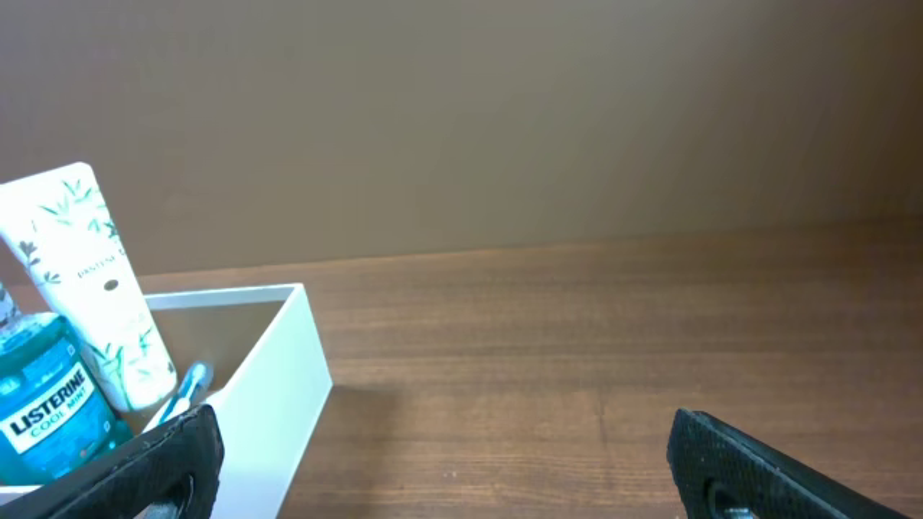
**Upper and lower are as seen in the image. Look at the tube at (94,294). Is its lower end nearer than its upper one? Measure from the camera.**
No.

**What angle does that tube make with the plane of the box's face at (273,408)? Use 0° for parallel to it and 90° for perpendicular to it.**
6°.

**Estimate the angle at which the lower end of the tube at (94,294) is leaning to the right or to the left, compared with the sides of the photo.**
Right by 28°.

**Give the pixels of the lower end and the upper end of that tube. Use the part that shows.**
(151,404) and (30,172)

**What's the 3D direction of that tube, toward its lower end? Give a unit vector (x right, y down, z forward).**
x=0.18, y=0.91, z=0.36

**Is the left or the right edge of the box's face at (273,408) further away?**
Right.

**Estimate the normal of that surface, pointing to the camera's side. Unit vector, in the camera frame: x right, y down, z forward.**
x=1.00, y=-0.06, z=-0.08

